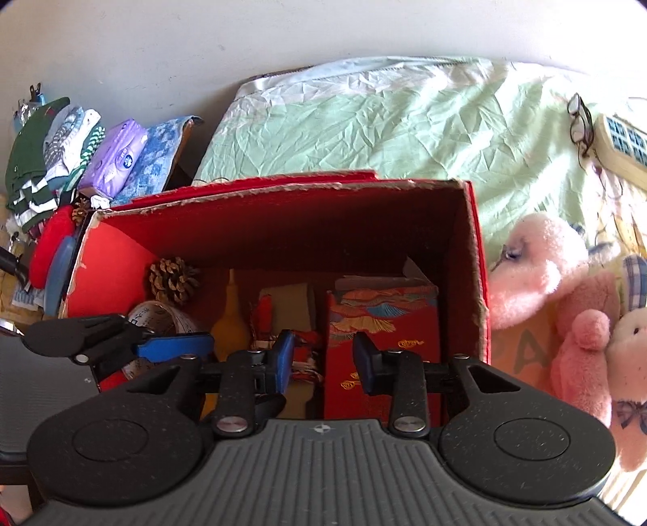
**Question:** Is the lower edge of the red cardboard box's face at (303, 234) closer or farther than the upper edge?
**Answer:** Farther

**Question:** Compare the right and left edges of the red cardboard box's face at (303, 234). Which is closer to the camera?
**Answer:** The right edge

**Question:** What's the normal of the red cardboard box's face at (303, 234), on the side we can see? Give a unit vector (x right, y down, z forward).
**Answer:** x=-0.11, y=0.91, z=-0.39

